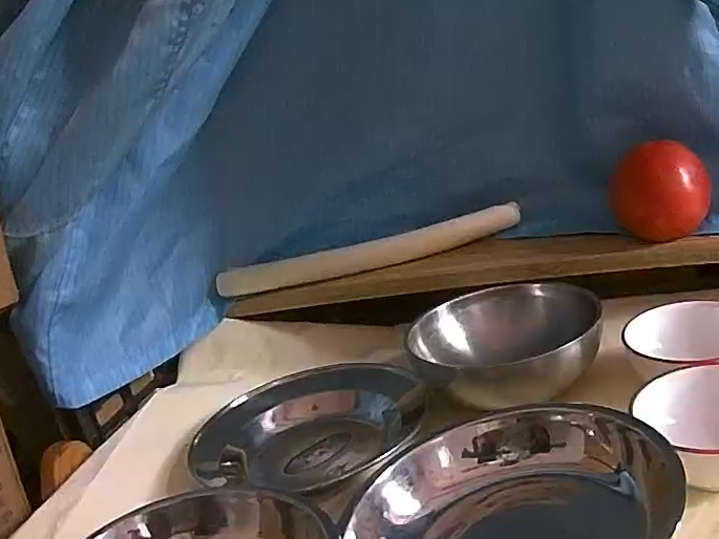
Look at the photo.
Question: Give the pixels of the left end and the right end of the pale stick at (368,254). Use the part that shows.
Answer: (217,294) and (521,220)

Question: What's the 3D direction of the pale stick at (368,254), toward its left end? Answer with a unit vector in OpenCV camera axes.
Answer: (-0.96, 0.23, 0.14)

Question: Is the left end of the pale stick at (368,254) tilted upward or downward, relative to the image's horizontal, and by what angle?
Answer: 14 deg downward.

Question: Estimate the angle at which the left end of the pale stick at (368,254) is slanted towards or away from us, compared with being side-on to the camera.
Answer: 8 deg away from us.

